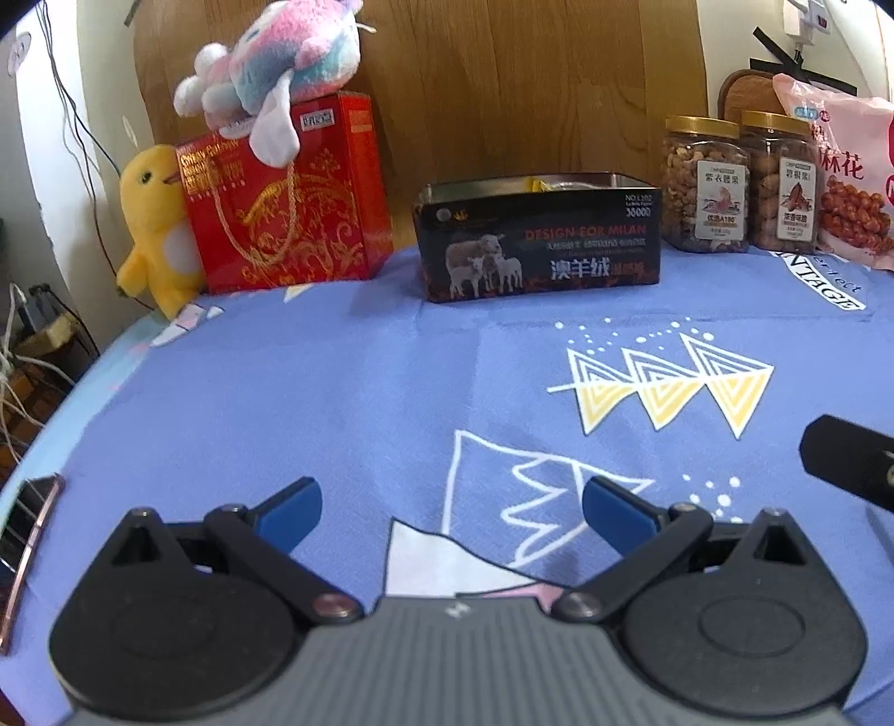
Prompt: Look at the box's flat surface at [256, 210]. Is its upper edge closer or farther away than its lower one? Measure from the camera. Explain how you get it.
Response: Normal (right, down, forward): (-0.10, 0.53, -0.84)
Result: Closer

